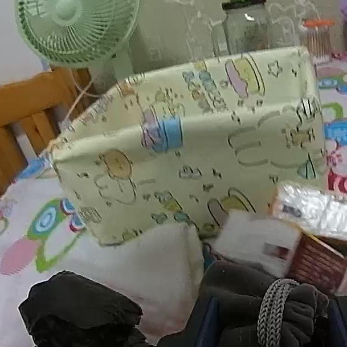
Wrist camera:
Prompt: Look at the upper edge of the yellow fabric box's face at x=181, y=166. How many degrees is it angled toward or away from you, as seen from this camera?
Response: toward by 34 degrees

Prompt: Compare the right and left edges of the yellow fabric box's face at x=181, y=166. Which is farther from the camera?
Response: left

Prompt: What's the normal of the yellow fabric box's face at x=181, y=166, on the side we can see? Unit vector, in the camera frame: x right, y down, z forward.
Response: [-0.23, 0.56, -0.80]

